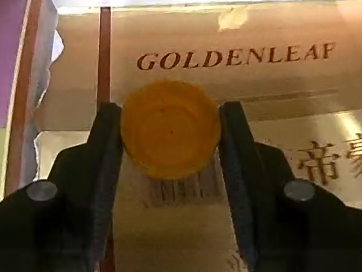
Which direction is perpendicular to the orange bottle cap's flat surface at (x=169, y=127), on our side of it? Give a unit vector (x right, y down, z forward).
(0.09, -0.07, -0.99)
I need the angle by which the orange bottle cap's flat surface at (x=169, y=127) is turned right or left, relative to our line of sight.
Right by 3 deg
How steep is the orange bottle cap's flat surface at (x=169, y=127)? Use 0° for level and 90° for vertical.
22 deg
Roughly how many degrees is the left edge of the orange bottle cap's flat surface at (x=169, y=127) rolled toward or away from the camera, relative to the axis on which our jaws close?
Toward the camera by 3 deg
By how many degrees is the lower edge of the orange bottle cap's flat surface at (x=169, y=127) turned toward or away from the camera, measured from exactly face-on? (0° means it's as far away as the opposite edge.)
Toward the camera by 5 deg
